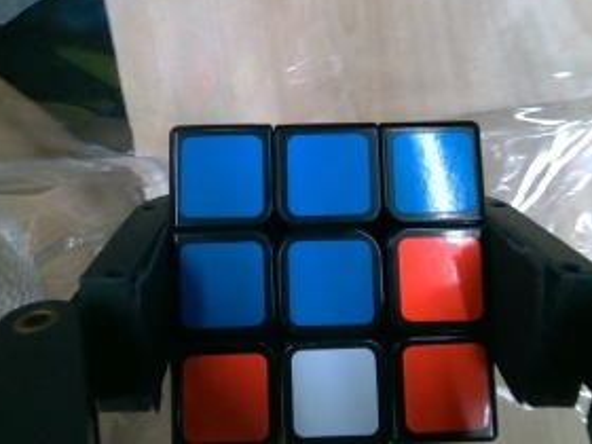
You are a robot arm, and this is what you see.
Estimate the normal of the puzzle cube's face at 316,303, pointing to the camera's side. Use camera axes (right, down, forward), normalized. x=0.04, y=-0.06, z=-1.00
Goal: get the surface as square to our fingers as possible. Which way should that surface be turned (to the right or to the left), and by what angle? 0 deg
